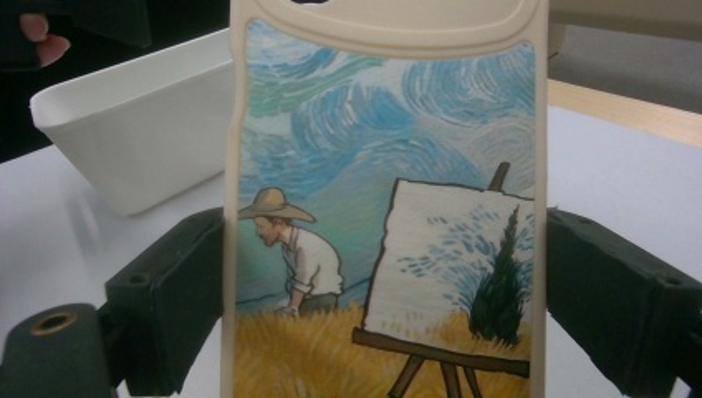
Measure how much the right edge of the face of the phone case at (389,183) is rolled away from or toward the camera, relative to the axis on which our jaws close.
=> toward by 1 degree
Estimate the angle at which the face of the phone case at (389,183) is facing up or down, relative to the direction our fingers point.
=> up by 21 degrees
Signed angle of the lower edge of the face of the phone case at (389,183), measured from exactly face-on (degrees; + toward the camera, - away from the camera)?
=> 6
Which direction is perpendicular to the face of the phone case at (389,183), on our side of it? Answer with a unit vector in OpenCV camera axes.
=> (0.00, -0.05, -1.00)
